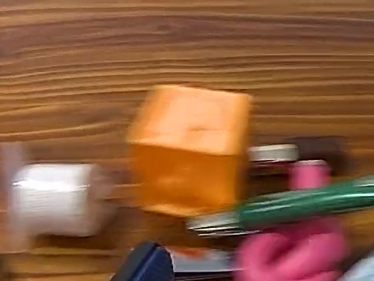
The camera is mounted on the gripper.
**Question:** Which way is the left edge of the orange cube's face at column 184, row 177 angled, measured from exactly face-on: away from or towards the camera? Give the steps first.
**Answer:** Normal (right, down, forward): x=-0.24, y=0.62, z=-0.75
Result: Away.

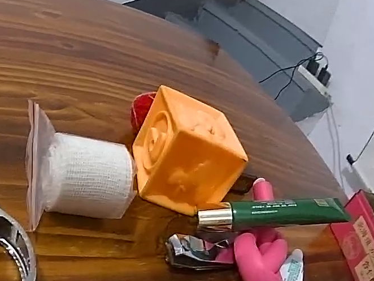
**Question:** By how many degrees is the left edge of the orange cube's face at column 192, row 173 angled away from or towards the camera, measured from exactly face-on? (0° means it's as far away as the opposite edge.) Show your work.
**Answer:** Normal (right, down, forward): x=0.25, y=0.54, z=-0.81
Result: Towards by 18 deg.

